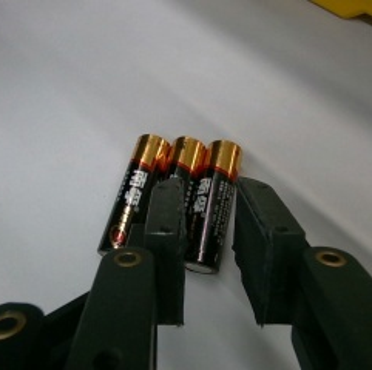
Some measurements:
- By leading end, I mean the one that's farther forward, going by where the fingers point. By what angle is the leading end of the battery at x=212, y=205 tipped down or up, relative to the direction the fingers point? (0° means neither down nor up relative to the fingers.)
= Up by 50 degrees
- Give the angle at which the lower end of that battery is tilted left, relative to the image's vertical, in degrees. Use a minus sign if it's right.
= 12
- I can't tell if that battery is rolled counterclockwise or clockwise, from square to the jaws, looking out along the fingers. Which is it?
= Clockwise
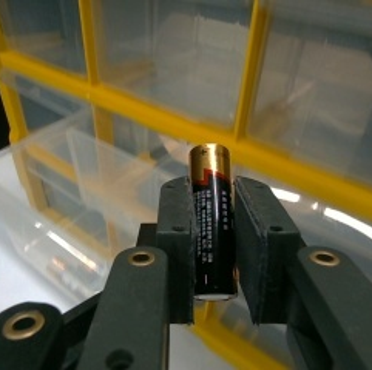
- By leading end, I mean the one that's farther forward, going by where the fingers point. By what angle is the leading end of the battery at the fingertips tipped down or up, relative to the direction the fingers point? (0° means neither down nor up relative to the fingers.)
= Up by 41 degrees
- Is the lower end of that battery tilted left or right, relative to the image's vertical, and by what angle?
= Right by 4 degrees
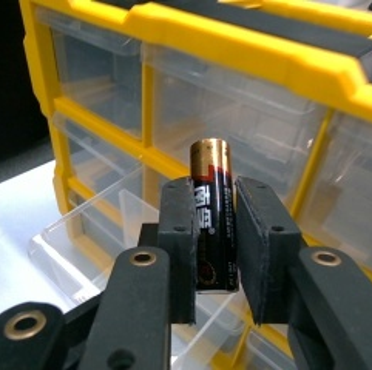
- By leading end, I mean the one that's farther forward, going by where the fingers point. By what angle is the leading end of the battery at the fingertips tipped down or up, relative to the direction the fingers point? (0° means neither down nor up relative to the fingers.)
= Up by 54 degrees
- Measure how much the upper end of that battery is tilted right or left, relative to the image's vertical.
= Left by 3 degrees
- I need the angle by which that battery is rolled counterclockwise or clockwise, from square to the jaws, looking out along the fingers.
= Counterclockwise by 2 degrees
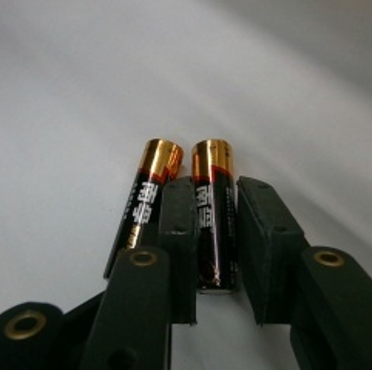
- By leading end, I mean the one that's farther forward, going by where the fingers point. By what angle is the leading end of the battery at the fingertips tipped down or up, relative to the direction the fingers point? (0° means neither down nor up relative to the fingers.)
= Up by 47 degrees
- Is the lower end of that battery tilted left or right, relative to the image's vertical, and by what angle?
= Right by 4 degrees
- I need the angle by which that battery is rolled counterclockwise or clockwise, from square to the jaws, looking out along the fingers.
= Counterclockwise by 3 degrees
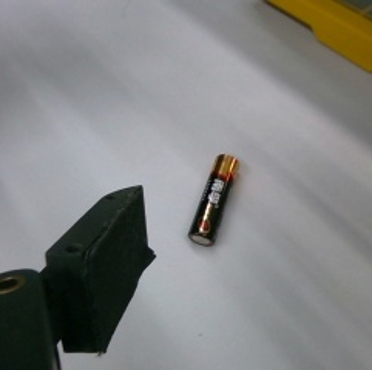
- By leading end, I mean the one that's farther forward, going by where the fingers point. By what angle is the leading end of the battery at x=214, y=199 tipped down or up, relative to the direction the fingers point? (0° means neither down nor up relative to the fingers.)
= Up by 44 degrees
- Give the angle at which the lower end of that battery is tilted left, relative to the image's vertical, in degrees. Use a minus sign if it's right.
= 19
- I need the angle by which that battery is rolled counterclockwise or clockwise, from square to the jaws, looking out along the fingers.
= Clockwise by 22 degrees
